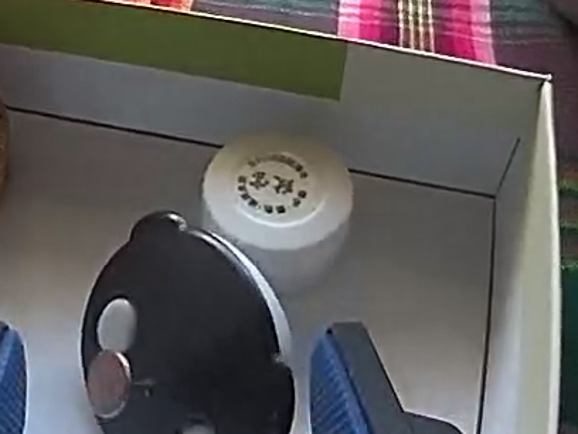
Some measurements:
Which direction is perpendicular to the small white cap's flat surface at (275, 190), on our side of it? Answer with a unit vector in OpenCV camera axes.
x=0.06, y=-0.59, z=-0.81
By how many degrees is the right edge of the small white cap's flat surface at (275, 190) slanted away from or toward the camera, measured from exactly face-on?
3 degrees away
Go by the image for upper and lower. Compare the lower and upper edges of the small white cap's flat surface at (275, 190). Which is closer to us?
lower
